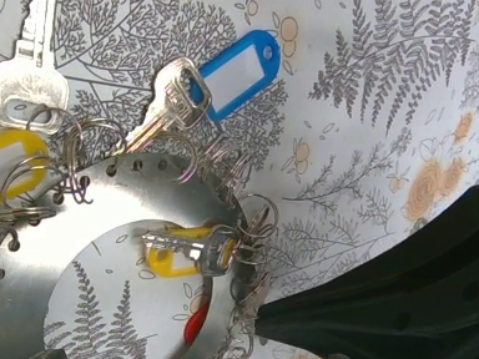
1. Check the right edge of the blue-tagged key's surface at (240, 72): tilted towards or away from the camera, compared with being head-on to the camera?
away
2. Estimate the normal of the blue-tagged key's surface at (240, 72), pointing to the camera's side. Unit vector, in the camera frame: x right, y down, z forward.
(0.65, 0.23, -0.73)
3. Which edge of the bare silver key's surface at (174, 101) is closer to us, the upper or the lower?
upper
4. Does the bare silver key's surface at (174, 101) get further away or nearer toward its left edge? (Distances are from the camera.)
nearer
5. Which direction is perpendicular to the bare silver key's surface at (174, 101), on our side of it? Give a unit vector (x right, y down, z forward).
(0.68, 0.24, -0.69)
